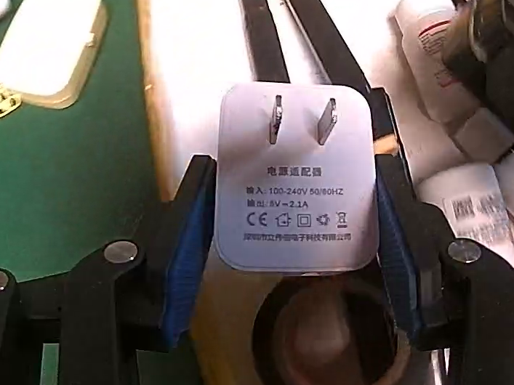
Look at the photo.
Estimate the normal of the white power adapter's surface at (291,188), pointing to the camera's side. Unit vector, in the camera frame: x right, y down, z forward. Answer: [-0.04, -0.11, -0.99]
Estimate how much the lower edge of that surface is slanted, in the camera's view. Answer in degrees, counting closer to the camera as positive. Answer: 7
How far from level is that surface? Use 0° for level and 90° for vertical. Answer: 10°
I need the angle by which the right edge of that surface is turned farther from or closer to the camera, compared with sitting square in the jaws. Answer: 1° farther
